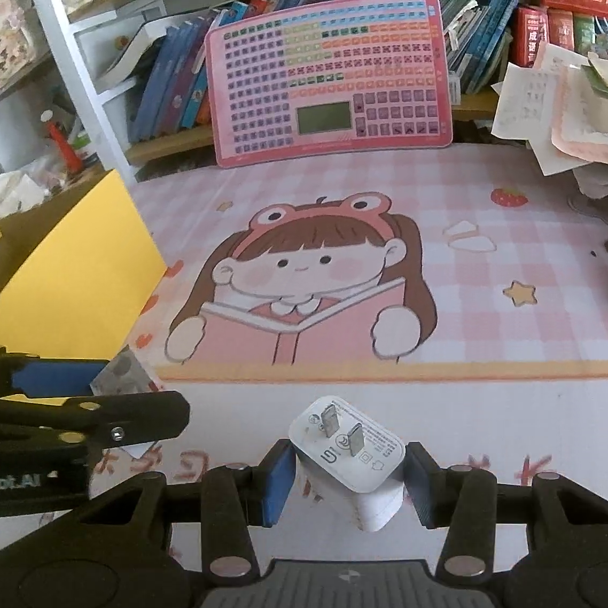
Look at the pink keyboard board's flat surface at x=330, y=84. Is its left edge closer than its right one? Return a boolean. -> False
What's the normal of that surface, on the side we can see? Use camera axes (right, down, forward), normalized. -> (-0.28, 0.36, -0.89)
